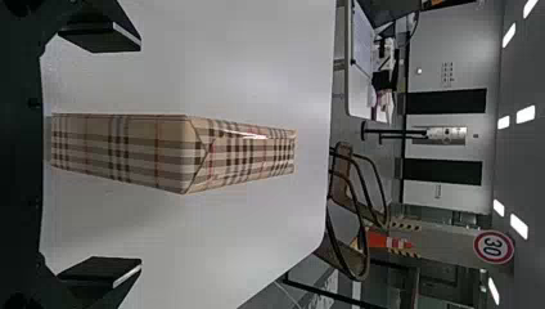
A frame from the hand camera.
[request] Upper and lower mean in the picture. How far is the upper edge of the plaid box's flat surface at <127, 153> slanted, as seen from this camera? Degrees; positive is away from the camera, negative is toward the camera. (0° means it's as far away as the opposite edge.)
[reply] -4
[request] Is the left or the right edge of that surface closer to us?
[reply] The right edge.
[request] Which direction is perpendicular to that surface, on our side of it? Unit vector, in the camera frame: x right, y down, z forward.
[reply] (-0.48, 0.04, -0.88)
